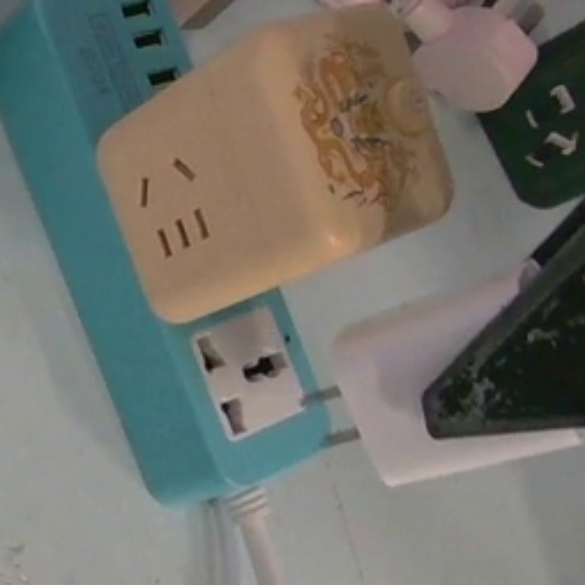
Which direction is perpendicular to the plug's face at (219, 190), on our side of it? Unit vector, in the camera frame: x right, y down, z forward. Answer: [-0.54, 0.15, -0.83]
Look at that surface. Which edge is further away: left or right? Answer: Left.
